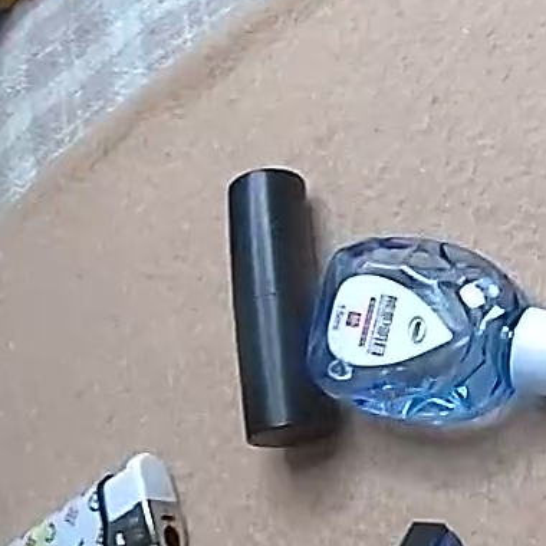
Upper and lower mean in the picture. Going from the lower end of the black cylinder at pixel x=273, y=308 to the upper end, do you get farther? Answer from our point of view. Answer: yes
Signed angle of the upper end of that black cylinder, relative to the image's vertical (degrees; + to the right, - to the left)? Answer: -3
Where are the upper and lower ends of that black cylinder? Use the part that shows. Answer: x=270, y=168 and x=283, y=448
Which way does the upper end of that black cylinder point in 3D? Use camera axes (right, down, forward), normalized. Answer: x=-0.04, y=-0.92, z=0.39
